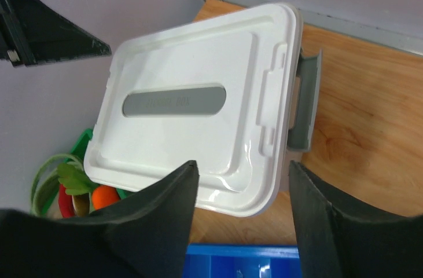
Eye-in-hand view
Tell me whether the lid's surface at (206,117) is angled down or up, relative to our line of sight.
up
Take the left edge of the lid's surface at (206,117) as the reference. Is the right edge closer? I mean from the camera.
yes
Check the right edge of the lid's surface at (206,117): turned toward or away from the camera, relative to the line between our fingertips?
toward
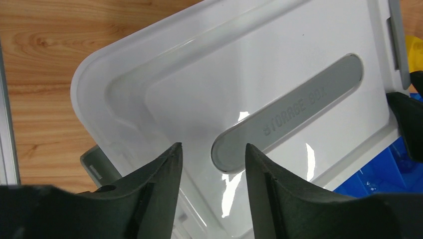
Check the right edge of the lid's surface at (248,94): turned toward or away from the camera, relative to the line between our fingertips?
away
